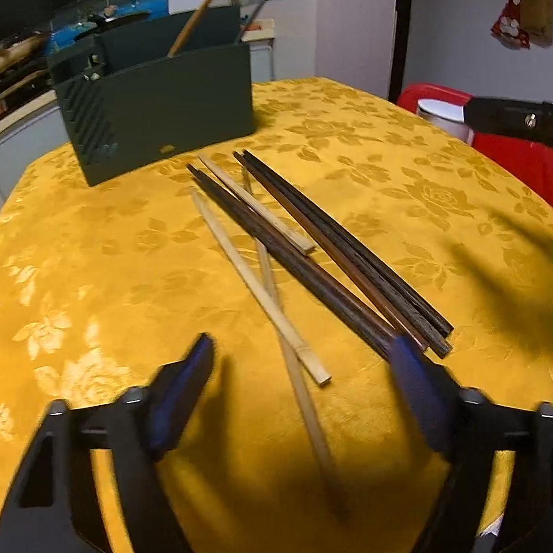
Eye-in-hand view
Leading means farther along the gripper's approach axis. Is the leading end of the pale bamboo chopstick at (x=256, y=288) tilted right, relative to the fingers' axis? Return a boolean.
False

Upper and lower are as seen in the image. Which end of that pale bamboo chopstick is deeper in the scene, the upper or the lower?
The upper end.

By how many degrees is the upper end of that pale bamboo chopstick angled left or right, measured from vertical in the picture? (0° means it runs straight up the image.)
35° left.

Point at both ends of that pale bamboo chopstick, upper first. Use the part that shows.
(x=191, y=190) and (x=327, y=382)

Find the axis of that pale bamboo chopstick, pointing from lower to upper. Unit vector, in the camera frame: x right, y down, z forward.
[-0.49, -0.61, 0.62]

